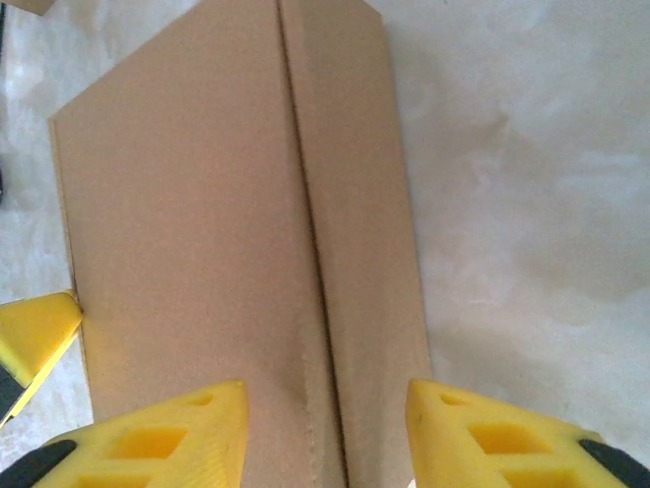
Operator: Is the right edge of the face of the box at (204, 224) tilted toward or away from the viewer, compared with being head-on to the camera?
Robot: Toward.
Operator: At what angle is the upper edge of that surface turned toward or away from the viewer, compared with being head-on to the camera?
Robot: 5 deg toward.
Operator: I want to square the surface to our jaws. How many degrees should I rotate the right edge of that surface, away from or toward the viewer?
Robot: Turn it 38 deg away from the viewer.
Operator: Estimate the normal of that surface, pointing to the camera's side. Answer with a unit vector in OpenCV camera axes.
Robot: x=-0.61, y=0.08, z=-0.79
